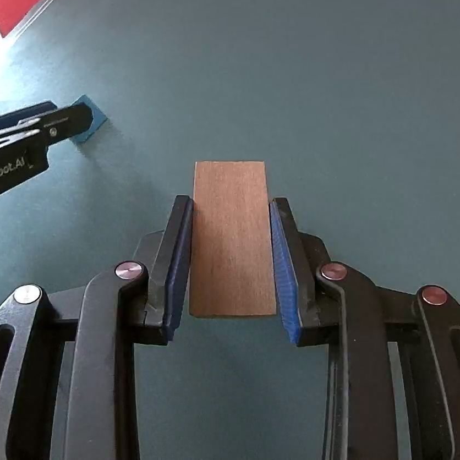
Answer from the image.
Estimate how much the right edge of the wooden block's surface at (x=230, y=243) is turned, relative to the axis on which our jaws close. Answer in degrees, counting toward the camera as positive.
1
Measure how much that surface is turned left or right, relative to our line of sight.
0 degrees.
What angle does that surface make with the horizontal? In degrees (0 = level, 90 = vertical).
13 degrees.
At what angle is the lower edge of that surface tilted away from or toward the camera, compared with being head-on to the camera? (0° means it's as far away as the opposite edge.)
Toward by 17 degrees.
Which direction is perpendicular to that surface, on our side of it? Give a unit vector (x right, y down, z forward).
(-0.01, -0.33, -0.94)
